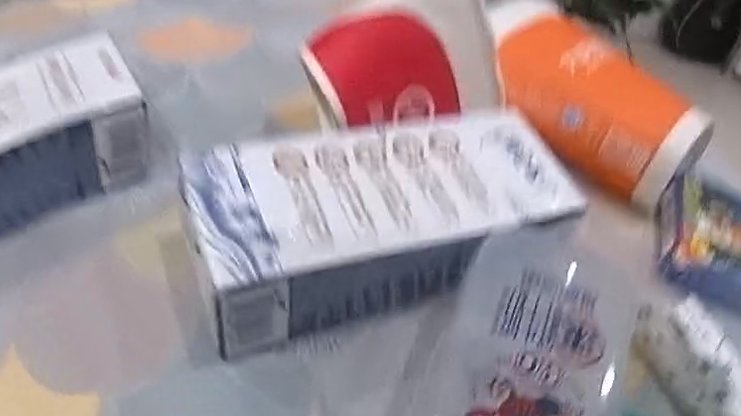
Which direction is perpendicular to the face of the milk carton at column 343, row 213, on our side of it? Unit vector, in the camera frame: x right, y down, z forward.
(0.22, -0.66, -0.72)
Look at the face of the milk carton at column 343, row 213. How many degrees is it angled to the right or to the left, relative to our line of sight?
right by 14°
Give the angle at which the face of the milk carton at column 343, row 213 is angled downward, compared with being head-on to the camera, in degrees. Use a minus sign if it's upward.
-42
